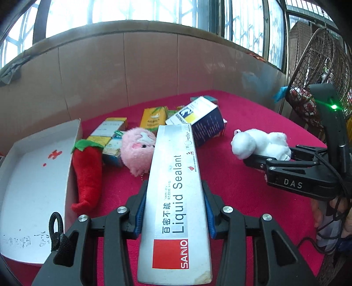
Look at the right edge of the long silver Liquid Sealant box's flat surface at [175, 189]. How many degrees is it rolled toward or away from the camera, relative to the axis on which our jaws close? Toward by 5°
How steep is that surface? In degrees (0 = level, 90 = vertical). 4°
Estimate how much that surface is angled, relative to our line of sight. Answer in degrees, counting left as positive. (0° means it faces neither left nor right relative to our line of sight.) 5
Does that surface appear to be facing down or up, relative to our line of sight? Up
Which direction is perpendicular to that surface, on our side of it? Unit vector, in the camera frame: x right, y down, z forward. x=-0.06, y=-0.80, z=-0.59
